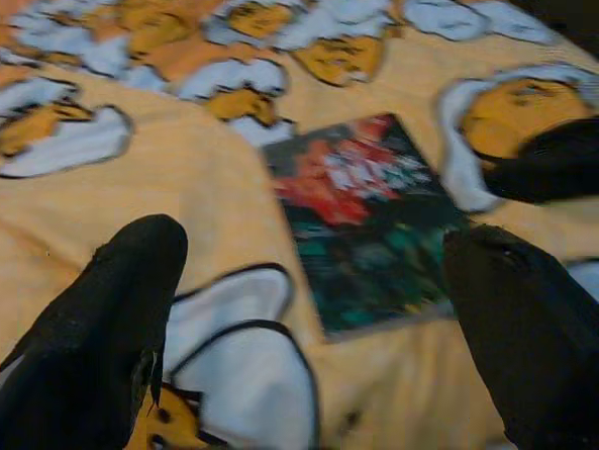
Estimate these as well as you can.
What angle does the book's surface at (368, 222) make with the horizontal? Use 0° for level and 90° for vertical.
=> 6 degrees
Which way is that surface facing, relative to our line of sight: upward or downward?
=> Up
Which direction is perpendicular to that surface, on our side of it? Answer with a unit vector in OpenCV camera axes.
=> [-0.05, -0.58, -0.81]
